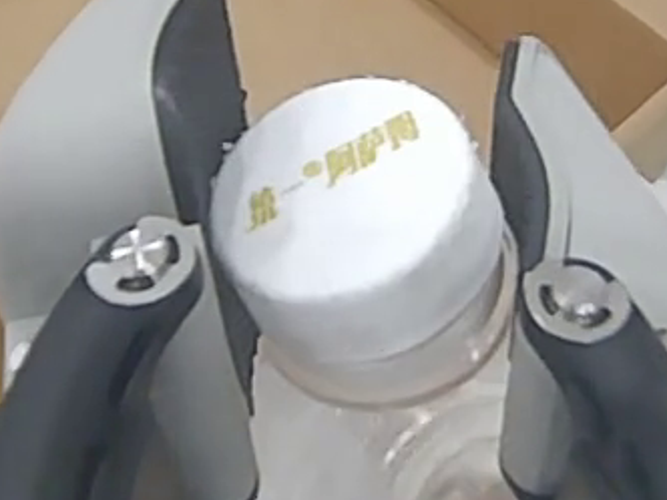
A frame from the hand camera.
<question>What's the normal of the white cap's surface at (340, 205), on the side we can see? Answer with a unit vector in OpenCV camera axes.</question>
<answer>(-0.27, -0.47, -0.84)</answer>
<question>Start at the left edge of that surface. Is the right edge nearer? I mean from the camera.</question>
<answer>yes</answer>
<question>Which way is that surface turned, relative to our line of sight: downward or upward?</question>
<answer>upward</answer>
